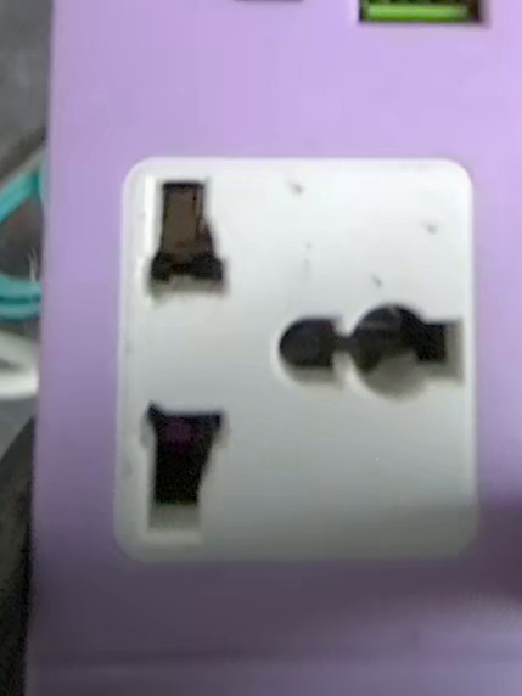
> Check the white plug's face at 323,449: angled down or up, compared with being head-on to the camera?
down
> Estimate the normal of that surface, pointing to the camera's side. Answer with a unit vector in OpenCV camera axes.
(0.04, 0.27, -0.96)
